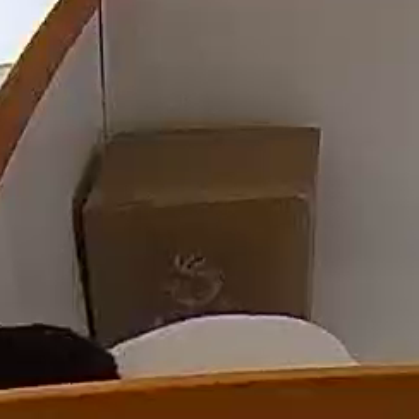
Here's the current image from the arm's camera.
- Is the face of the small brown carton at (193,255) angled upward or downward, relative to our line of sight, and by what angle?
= 29 degrees down
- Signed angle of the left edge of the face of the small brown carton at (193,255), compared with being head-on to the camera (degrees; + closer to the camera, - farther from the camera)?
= -4
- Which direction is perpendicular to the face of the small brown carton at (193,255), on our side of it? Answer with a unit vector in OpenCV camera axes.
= [-0.05, 0.45, -0.89]
